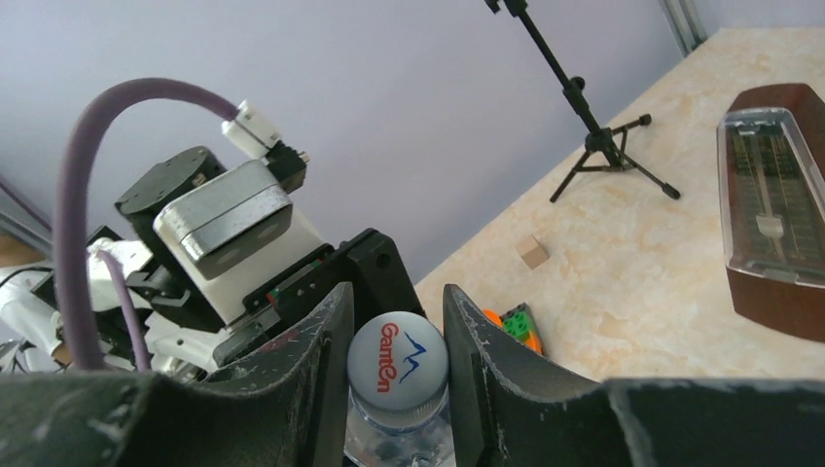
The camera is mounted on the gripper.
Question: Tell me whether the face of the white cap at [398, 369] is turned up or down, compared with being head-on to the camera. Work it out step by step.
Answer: Normal (right, down, forward): (0.01, -0.57, -0.82)
Result: up

